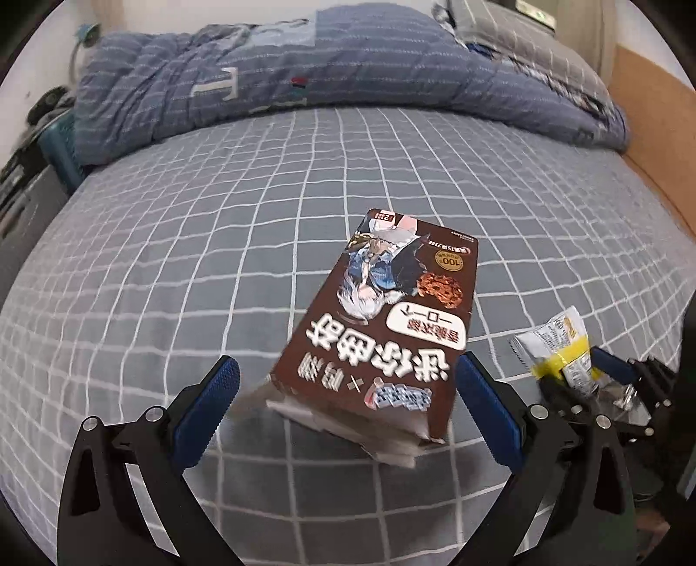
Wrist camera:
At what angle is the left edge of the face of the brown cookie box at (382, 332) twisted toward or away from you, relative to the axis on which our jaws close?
away from me by 2°
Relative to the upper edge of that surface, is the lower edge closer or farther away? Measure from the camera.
closer
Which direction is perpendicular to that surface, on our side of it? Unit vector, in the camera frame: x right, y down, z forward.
(-0.02, -0.65, -0.76)
